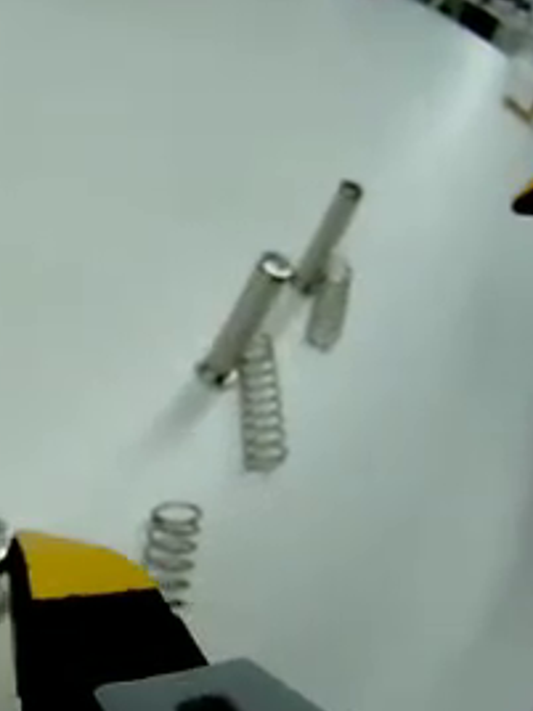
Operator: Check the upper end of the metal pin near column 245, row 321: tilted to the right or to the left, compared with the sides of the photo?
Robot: to the right
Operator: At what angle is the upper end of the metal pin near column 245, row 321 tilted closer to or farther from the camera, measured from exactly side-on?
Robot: 43° closer to the camera
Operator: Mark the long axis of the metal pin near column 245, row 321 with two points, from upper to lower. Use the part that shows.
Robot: column 280, row 255 and column 207, row 385
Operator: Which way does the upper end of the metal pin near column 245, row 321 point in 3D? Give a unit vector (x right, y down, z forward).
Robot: x=0.41, y=-0.60, z=-0.69
